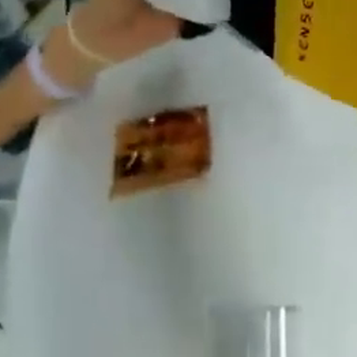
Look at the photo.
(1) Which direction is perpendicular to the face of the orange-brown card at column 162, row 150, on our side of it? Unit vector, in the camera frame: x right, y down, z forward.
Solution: (-0.26, -0.50, -0.83)
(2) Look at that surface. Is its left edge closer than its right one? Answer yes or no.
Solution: no
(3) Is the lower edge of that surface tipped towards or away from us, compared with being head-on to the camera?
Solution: towards us
